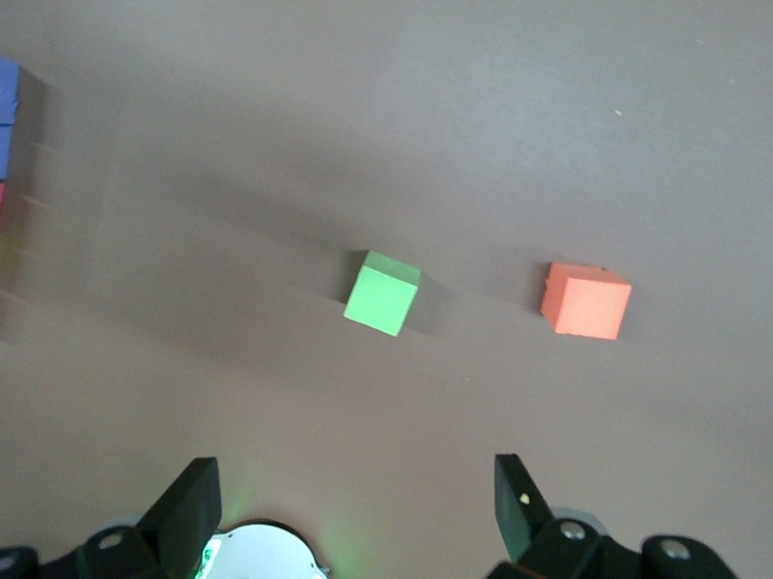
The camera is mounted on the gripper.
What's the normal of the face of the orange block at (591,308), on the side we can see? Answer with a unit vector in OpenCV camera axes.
x=-0.08, y=0.32, z=-0.95

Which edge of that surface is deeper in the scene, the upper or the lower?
lower

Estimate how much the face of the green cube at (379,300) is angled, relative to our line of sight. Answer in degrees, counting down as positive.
21

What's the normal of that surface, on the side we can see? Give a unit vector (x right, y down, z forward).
x=-0.06, y=0.33, z=-0.94

